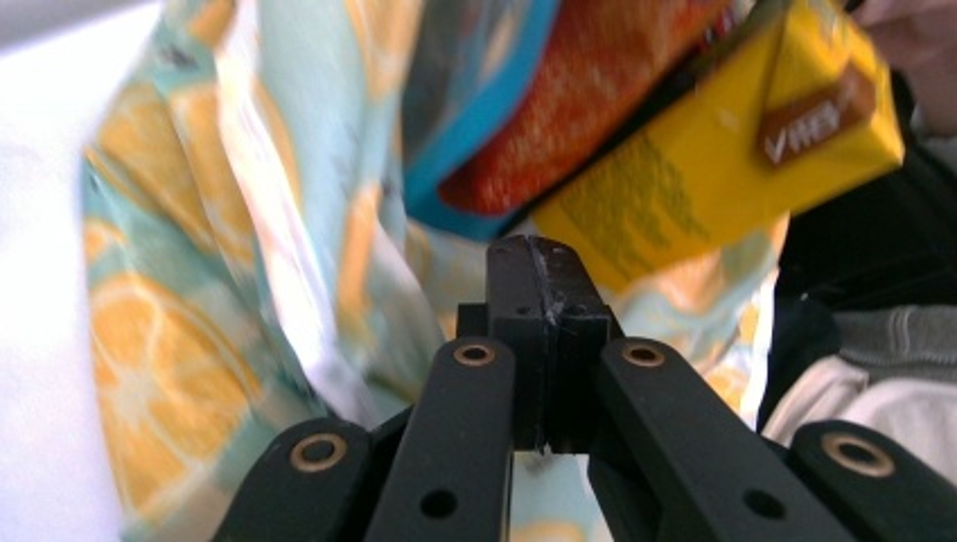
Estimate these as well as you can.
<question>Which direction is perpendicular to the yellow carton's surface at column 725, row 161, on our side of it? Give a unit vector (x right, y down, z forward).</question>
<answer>x=-0.50, y=0.53, z=-0.68</answer>
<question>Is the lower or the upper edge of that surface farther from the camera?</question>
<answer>The lower edge</answer>
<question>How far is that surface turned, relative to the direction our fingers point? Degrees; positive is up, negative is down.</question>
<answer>-20</answer>
